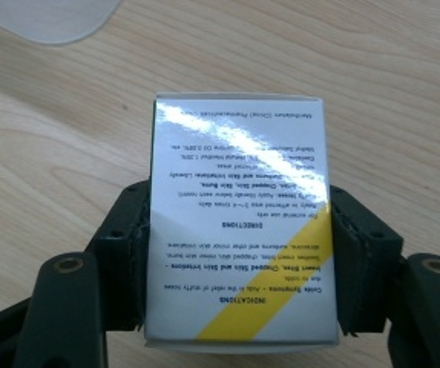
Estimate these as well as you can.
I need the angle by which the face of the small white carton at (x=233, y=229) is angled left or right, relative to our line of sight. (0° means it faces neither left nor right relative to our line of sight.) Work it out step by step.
Normal (right, down, forward): [0.03, -0.24, -0.97]
Result: 4 degrees right.

